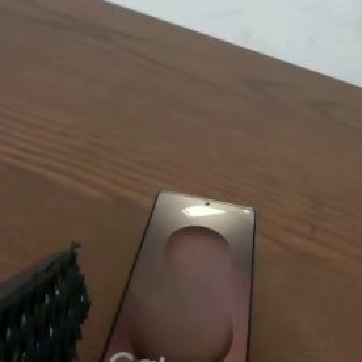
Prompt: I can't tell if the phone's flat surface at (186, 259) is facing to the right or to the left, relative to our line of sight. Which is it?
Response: right

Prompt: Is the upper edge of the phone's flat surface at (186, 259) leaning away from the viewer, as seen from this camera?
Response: yep

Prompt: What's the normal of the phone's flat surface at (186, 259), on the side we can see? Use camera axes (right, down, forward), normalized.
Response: (0.13, -0.69, -0.72)

